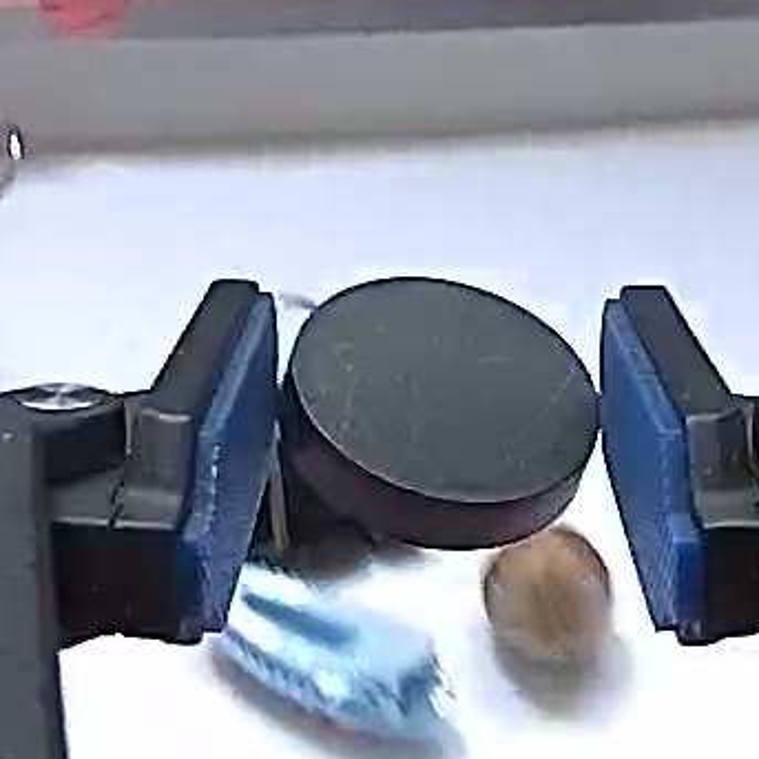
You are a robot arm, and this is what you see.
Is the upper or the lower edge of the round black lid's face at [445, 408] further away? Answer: Upper.
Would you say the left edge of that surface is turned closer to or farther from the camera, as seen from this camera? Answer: Closer.
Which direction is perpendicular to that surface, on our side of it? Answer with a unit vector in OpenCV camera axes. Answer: x=0.12, y=-0.64, z=-0.76
